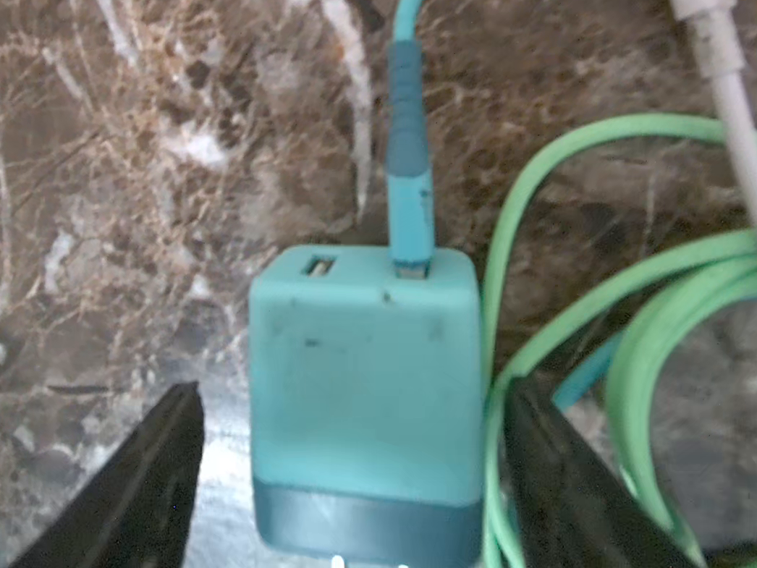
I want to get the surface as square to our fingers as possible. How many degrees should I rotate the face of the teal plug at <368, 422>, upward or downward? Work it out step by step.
Normal (right, down, forward): (-0.14, 0.33, -0.93)
Fingers: (-0.05, -0.69, 0.73)
Result: Turn it downward by 24°.
